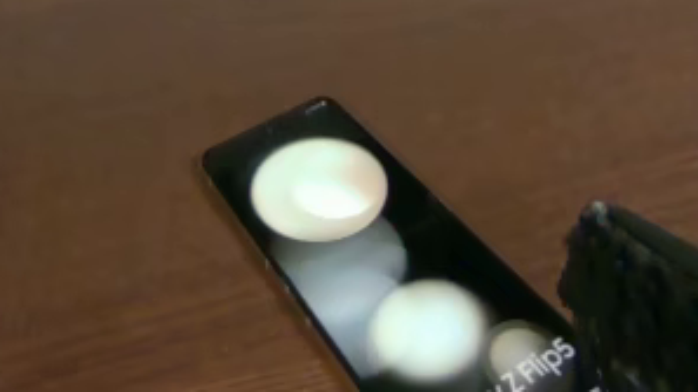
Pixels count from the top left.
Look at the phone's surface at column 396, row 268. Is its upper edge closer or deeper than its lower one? deeper
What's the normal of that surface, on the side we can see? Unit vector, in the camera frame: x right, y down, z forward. (-0.08, -0.66, -0.74)
